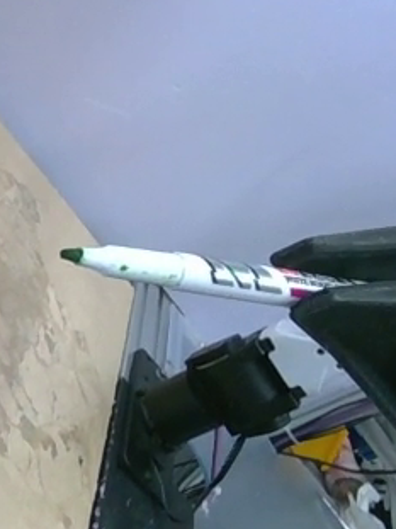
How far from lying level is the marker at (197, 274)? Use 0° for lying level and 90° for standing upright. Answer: 26°.
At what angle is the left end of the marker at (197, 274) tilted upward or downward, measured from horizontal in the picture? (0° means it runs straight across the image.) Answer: 8° up.
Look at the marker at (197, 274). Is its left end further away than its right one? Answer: No.
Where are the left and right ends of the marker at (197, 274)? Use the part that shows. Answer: (60, 254) and (354, 296)
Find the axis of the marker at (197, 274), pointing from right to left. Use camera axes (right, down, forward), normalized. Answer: (-0.78, -0.13, -0.62)
